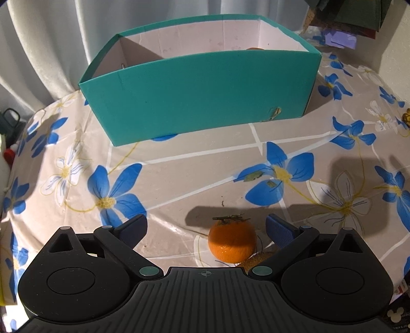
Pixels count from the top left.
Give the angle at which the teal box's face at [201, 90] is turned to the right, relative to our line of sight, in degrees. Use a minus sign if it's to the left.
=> 10
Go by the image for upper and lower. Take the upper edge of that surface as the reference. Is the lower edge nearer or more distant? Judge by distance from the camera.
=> More distant.
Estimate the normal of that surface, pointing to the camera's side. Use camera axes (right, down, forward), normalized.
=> [0.15, 0.83, -0.54]
